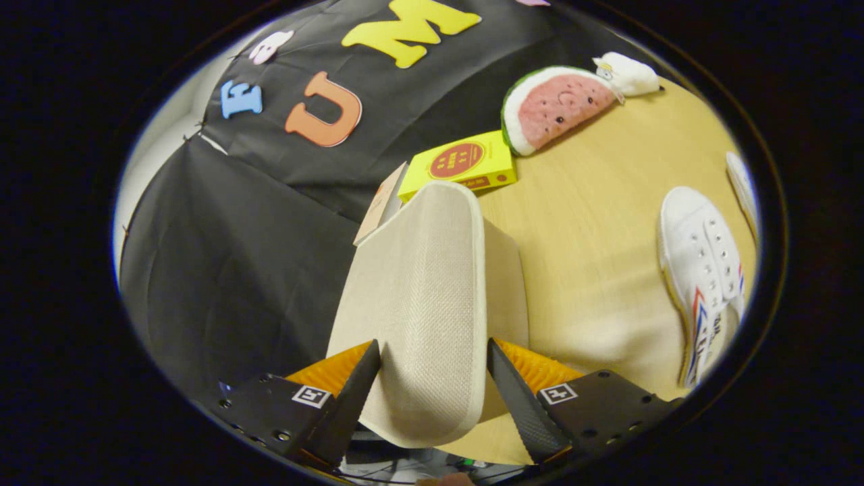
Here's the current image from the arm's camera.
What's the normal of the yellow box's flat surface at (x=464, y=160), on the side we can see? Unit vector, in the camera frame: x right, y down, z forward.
x=-0.50, y=-0.43, z=-0.75
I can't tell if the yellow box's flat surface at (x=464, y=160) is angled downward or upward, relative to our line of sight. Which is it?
Up
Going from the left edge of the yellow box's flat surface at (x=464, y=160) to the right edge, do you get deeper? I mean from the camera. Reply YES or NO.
NO
